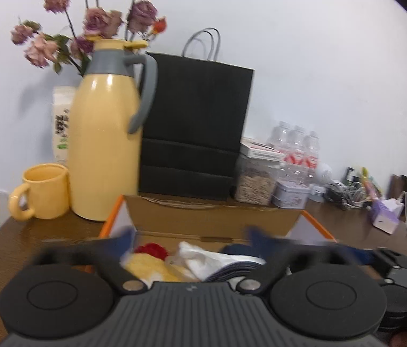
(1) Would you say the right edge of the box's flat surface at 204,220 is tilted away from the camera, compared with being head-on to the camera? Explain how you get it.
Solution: Normal (right, down, forward): (0.16, 0.36, -0.92)
Result: yes
